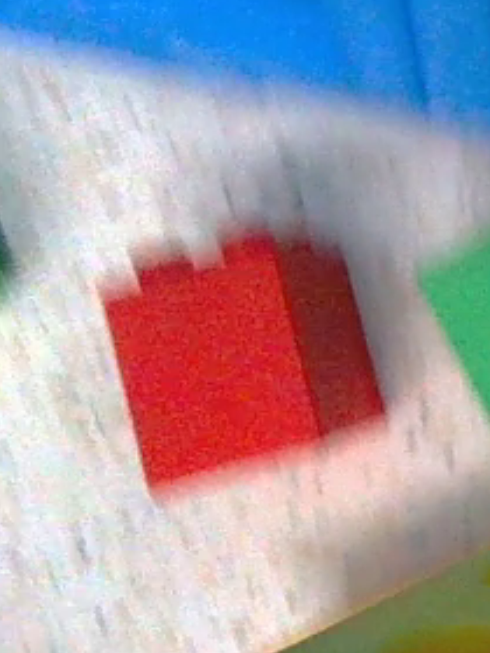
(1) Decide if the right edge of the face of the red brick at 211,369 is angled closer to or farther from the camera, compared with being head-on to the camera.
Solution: closer to the camera
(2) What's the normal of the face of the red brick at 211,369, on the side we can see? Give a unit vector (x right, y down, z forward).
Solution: [-0.47, 0.03, -0.88]
